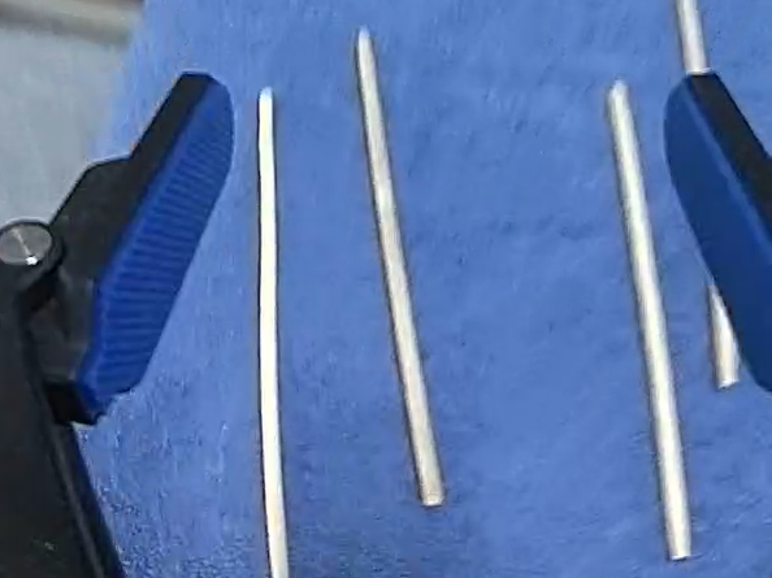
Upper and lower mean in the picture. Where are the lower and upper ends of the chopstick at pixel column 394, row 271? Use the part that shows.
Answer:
column 434, row 507 and column 362, row 29
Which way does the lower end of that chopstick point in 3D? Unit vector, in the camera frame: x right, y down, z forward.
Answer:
x=0.12, y=0.95, z=-0.28
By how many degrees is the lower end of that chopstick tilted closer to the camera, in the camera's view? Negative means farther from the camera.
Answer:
20
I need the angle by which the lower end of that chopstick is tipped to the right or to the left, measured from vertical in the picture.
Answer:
to the right by 9°
